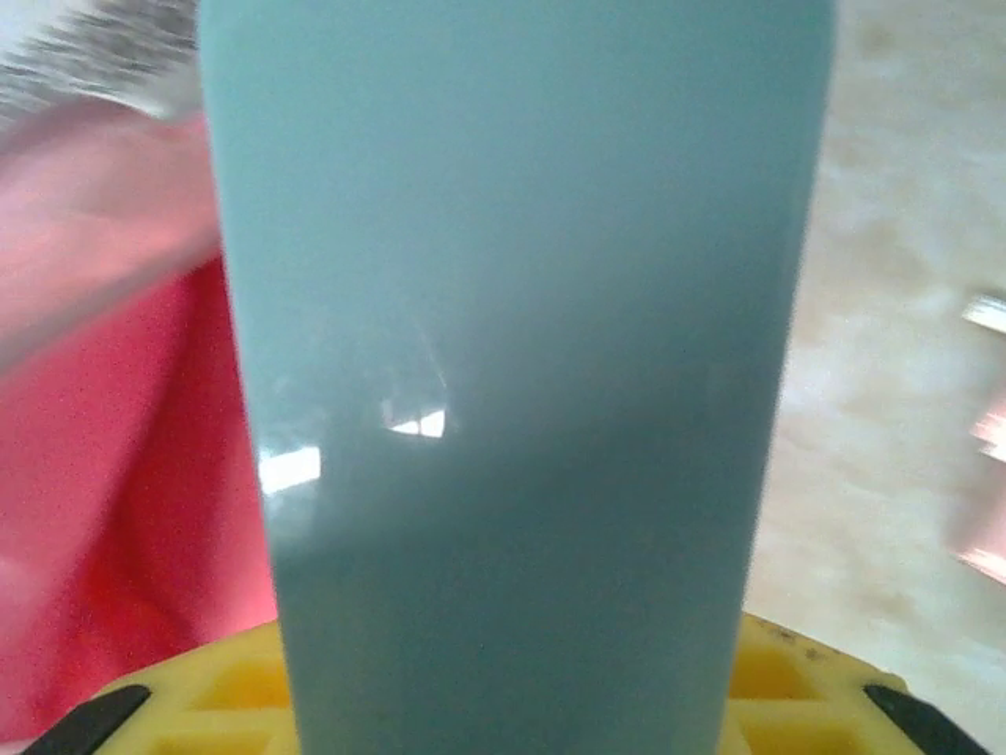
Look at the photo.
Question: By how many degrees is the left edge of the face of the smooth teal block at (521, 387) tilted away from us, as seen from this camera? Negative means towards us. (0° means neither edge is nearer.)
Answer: -4

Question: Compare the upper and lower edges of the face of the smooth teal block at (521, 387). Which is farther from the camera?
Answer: lower

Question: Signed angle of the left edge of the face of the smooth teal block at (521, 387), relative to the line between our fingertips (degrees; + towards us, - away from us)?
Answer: 2

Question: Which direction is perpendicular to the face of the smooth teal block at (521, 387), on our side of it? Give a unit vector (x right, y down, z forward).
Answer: [0.04, 0.22, -0.97]

